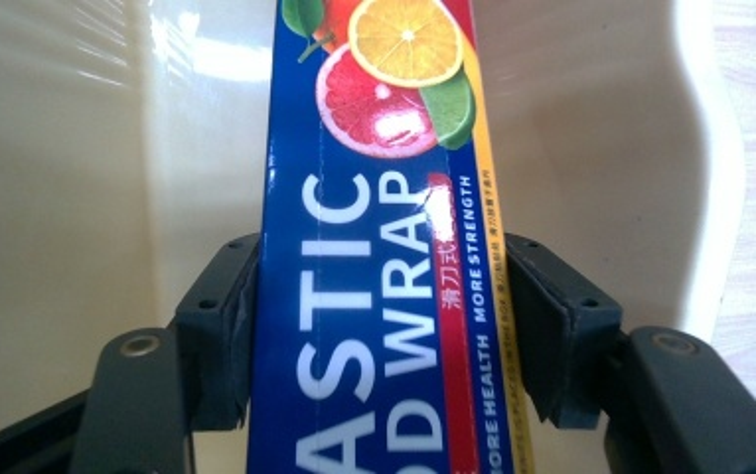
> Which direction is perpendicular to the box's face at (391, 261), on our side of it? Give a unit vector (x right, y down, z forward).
x=0.12, y=-0.24, z=-0.96
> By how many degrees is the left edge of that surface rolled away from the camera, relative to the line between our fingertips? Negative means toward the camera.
-2
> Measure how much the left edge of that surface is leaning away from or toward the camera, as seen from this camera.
9 degrees toward the camera
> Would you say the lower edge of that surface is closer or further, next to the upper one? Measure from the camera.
closer
